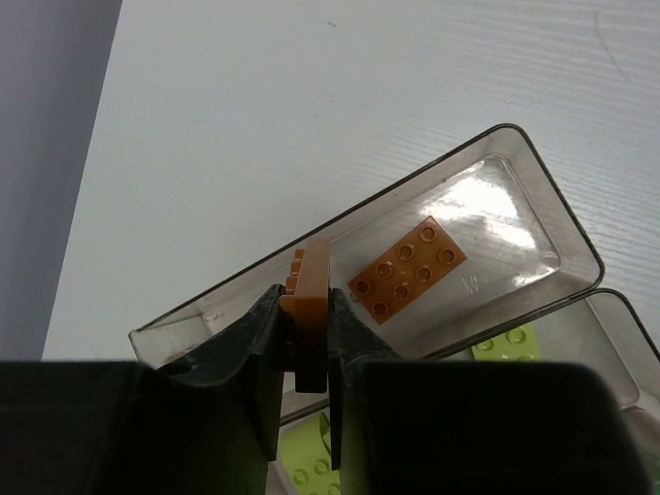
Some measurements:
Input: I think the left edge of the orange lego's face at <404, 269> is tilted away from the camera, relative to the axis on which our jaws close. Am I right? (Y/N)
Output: Y
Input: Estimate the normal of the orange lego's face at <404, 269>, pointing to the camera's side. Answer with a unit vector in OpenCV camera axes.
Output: x=-0.27, y=0.05, z=-0.96
